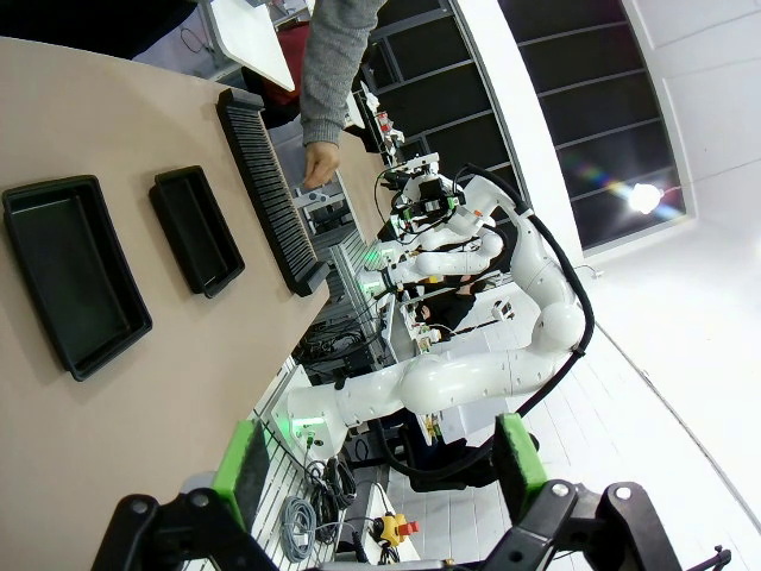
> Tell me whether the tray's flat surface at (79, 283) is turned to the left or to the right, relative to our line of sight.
Right
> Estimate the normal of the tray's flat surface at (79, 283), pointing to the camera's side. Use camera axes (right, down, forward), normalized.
[0.94, -0.29, -0.20]
